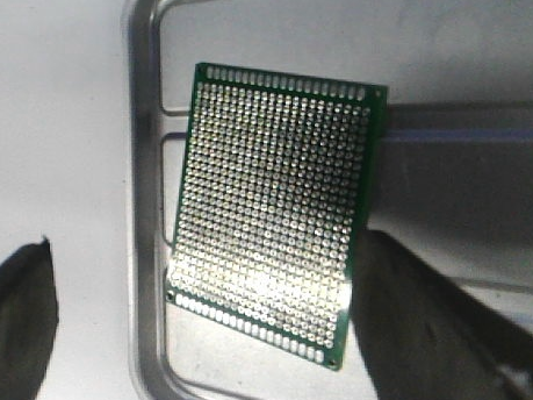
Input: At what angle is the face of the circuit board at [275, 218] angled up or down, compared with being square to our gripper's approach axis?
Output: 20° up.
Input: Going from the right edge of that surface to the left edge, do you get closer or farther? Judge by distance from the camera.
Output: Farther.
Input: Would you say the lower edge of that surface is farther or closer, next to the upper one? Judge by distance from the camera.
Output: Farther.
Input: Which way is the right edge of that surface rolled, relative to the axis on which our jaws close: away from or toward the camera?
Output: Toward.
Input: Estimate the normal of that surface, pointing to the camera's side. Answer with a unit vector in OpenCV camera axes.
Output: x=-0.42, y=0.14, z=-0.90
